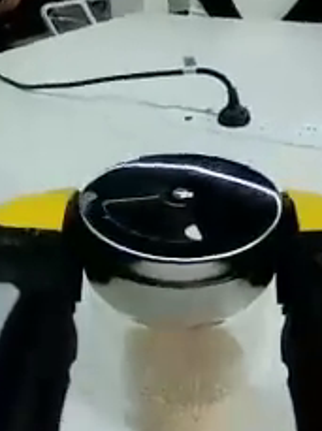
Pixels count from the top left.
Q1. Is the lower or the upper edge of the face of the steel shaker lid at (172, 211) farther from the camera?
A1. upper

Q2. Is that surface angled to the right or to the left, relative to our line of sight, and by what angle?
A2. 0 degrees

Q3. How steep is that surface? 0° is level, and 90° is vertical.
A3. 3 degrees

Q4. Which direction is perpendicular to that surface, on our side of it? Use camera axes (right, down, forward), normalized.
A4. x=-0.01, y=-0.77, z=-0.63

